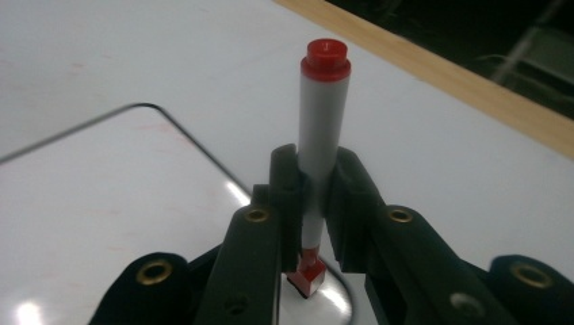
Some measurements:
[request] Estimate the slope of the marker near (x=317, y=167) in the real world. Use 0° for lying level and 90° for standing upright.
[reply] 76°
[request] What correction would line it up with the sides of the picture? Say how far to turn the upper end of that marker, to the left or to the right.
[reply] turn it left by 4°
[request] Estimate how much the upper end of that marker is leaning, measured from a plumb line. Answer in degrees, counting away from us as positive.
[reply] 10
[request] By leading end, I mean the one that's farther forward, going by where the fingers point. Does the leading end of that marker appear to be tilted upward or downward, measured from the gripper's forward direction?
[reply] down
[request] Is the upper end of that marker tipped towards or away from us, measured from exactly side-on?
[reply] towards
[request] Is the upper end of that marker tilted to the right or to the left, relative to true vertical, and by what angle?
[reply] left by 10°
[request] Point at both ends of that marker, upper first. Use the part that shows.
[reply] (x=325, y=39) and (x=307, y=296)
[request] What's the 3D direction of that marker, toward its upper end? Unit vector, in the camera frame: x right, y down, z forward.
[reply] x=-0.01, y=-0.79, z=-0.61
